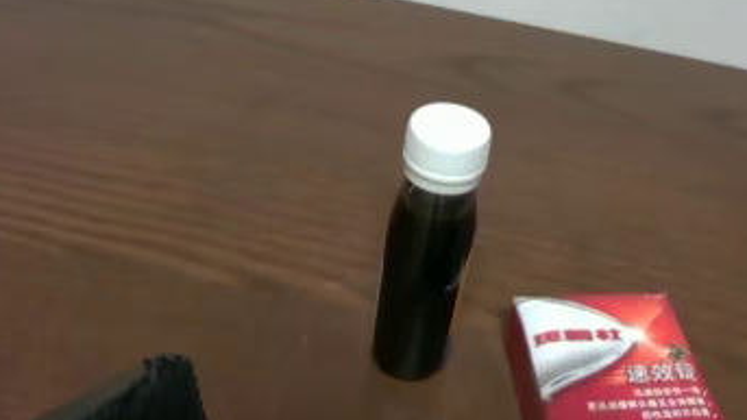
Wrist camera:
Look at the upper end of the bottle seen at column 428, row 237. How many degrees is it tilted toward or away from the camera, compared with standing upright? 2° away from the camera
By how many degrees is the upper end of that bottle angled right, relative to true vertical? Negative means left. 0
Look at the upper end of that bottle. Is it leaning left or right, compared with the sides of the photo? Right
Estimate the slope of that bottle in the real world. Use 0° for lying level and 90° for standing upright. 88°
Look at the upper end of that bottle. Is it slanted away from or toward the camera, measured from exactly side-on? Toward the camera
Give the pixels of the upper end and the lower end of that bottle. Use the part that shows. column 452, row 104 and column 404, row 379
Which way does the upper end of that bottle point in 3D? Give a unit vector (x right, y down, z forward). [0.08, -0.78, -0.63]
